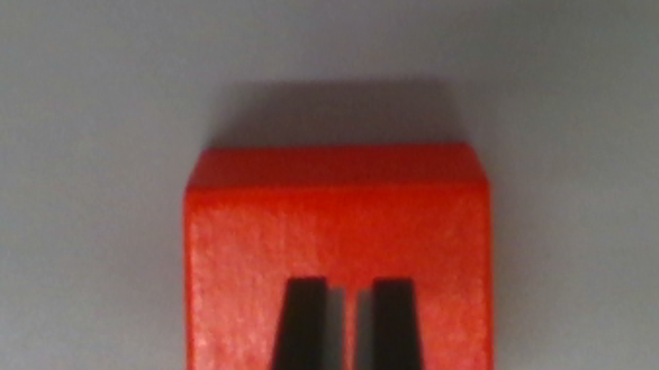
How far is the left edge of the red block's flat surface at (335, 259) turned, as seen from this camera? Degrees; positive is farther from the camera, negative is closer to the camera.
-1
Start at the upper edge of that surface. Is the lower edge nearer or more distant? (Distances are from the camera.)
more distant
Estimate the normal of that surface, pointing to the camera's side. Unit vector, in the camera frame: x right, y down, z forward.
[0.00, 0.27, -0.96]
